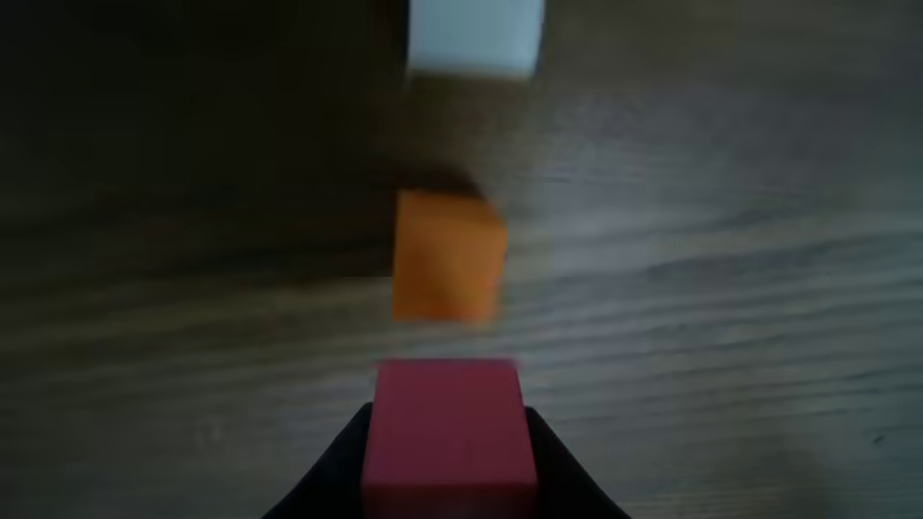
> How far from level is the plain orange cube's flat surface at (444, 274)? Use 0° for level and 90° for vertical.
4°
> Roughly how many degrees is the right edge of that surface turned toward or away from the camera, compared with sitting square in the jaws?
Away by 8°
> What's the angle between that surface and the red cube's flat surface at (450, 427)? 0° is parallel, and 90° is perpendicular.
78°
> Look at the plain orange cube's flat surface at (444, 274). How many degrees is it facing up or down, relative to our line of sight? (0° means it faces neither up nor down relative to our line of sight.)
Down by 21°
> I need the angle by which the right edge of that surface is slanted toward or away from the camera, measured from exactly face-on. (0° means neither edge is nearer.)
Away by 3°
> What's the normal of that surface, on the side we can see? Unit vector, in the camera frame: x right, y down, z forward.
[0.09, 0.33, -0.94]
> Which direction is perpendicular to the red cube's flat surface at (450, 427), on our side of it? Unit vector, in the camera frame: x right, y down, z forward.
[0.04, -0.86, -0.51]
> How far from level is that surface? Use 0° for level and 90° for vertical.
82°
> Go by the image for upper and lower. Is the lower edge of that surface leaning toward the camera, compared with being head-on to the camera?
Yes
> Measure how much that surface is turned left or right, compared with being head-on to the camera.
Right by 2°
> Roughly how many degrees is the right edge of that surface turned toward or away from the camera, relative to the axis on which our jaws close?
Away by 3°
